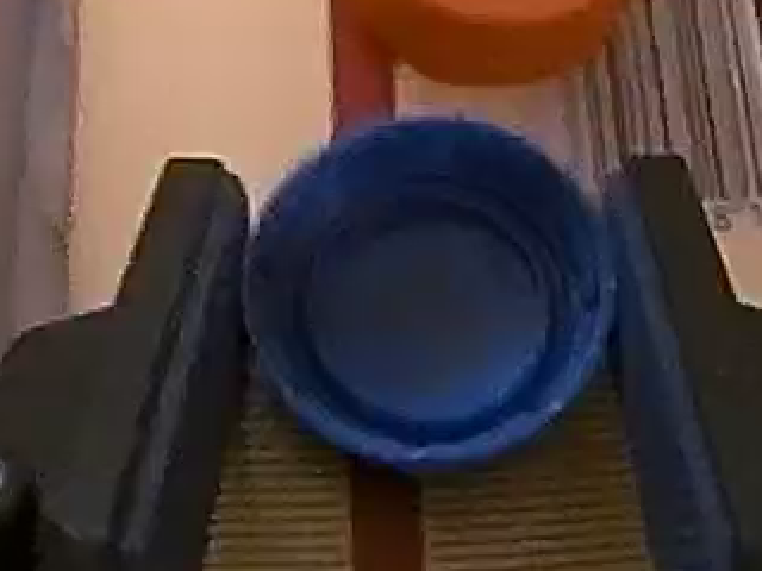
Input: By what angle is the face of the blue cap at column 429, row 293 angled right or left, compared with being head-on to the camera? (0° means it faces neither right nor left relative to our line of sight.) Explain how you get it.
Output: Normal (right, down, forward): (-0.09, 0.09, -0.99)
Result: left by 3 degrees
